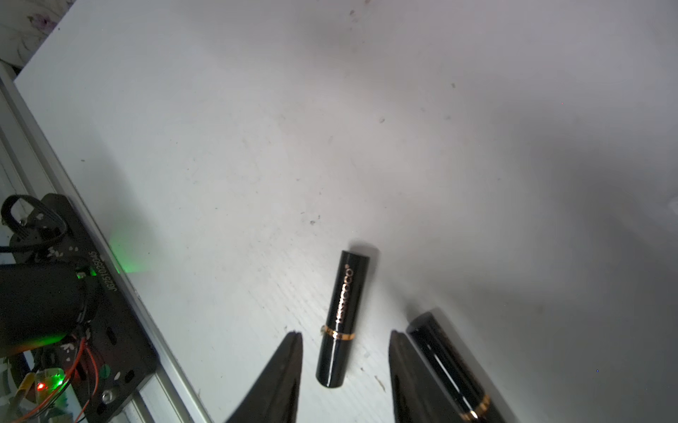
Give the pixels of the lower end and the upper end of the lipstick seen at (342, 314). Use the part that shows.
(326, 386) and (356, 254)
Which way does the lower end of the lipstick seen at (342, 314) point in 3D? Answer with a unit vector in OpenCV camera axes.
(-0.24, 0.97, -0.07)
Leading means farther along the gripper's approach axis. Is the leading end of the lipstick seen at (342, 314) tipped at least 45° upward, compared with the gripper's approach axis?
Yes.
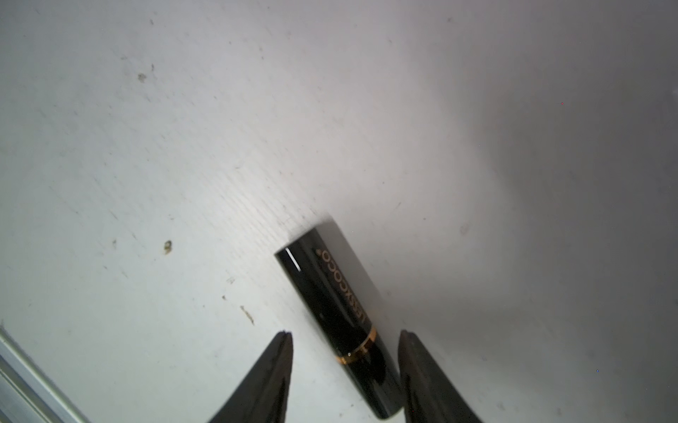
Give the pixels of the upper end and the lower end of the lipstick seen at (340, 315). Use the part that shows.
(295, 239) and (396, 411)
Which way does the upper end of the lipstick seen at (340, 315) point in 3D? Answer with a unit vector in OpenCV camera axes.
(-0.51, -0.85, -0.08)
